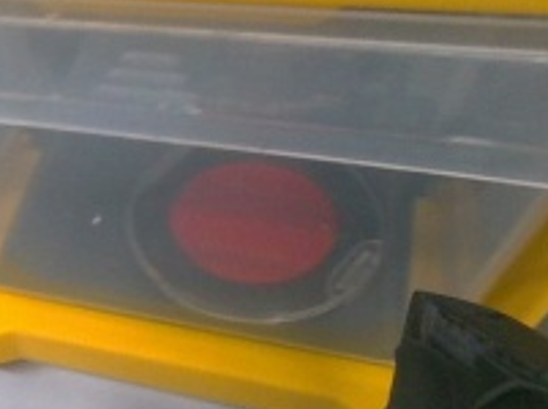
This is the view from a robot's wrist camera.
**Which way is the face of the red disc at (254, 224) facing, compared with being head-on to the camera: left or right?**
Left.

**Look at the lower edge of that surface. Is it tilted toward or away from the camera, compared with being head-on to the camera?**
Away.

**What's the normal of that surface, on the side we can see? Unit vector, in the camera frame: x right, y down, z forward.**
(-0.09, 0.72, -0.69)

